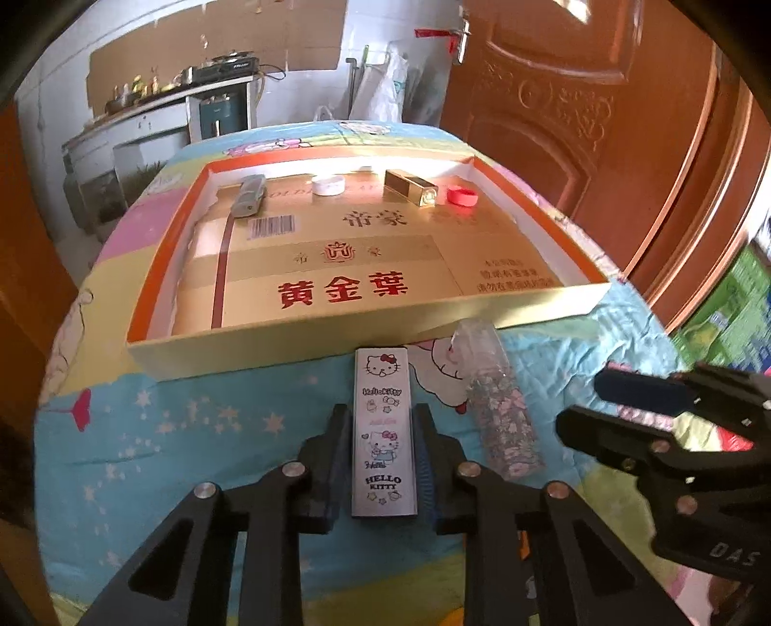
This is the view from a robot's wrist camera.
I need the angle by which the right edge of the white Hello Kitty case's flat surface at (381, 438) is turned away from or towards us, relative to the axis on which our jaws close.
away by 4°
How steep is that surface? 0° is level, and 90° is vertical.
3°
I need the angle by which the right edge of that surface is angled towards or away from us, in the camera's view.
away by 4°
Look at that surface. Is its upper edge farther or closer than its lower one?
farther
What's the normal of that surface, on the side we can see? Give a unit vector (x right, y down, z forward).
[0.08, -0.62, -0.78]
